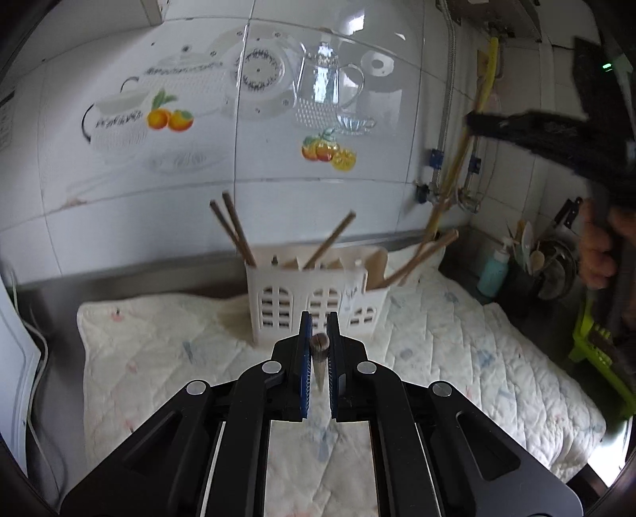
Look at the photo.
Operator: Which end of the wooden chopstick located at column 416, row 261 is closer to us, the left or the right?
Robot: right
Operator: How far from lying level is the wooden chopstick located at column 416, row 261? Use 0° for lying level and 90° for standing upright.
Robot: 54°
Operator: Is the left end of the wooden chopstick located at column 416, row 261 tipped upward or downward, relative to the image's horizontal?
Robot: down
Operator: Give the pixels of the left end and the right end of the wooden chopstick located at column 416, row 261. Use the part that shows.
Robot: column 374, row 290 and column 457, row 231
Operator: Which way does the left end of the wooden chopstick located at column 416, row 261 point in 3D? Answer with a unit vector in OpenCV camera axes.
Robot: [-0.60, 0.55, 0.58]
